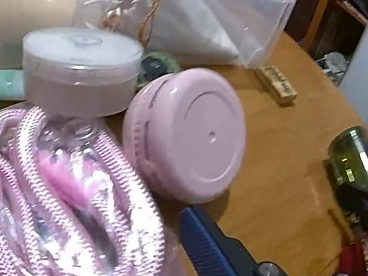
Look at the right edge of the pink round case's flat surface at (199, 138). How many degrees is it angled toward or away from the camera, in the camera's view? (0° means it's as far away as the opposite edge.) Away by 44 degrees
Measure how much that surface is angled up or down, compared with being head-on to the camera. Down by 1 degree
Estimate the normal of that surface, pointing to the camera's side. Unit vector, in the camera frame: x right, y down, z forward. x=0.66, y=0.01, z=-0.75
